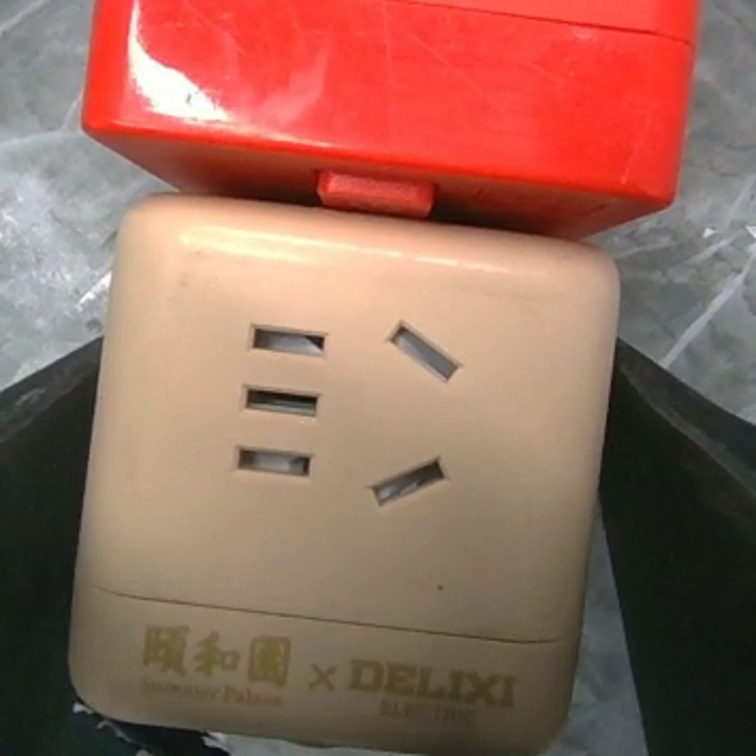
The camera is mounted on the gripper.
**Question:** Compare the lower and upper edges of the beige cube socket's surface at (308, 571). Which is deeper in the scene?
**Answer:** The lower edge.

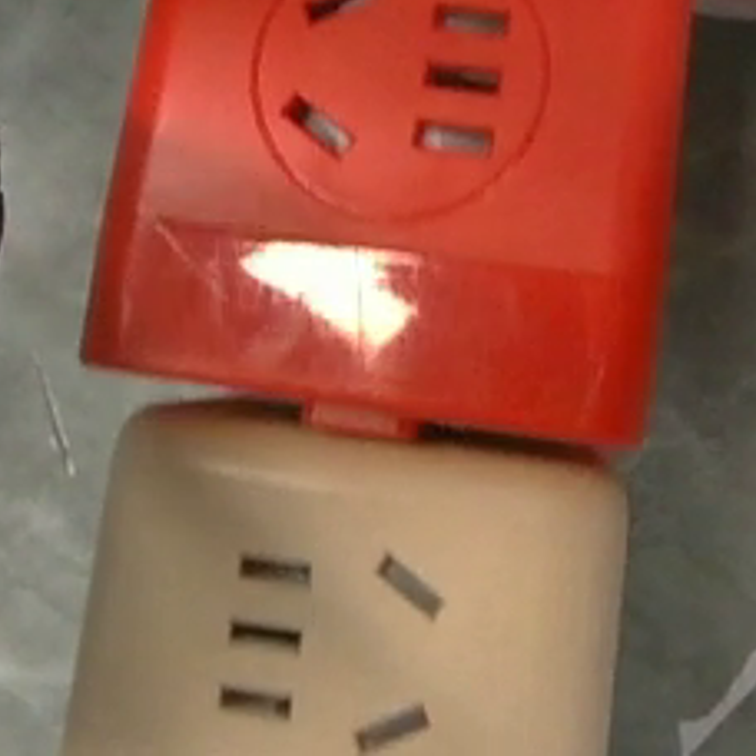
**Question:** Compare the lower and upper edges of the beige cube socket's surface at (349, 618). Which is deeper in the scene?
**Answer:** The lower edge.

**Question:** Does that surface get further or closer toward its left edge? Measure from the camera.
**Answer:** Further.

